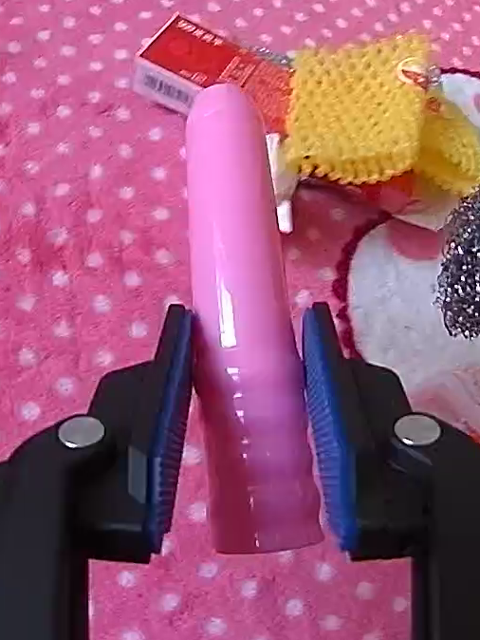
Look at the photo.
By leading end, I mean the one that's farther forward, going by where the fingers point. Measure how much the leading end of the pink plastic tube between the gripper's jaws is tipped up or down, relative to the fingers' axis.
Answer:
up by 45 deg
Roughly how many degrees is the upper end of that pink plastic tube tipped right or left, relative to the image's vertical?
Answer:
left by 6 deg
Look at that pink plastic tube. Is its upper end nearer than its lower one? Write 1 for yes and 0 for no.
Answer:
0
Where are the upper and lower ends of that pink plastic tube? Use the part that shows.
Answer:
[219, 84] and [269, 551]
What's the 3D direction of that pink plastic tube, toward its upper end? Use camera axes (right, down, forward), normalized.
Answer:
x=-0.10, y=-0.96, z=0.27
